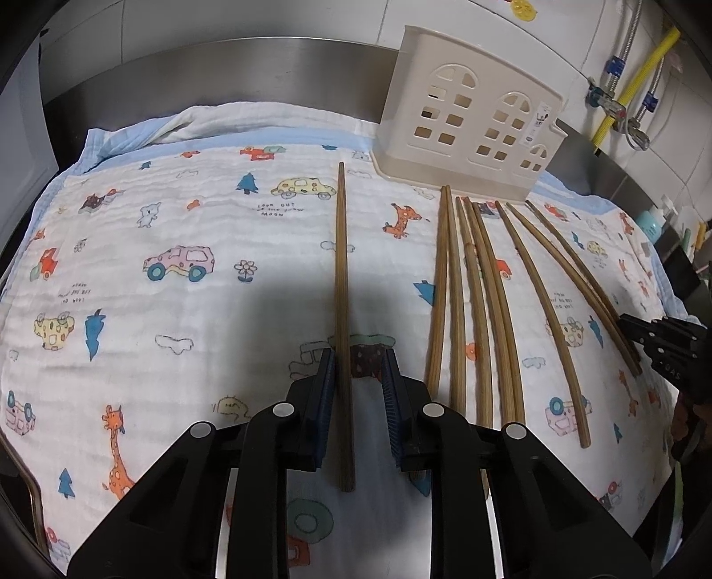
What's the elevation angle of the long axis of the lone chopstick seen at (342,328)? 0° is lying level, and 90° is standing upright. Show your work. Ends: upper (341,162); lower (348,492)
Axis, lower to upper (right, down, forward): [-0.04, -0.82, 0.57]
Up: [0.18, -0.57, -0.80]
Result: 0 degrees
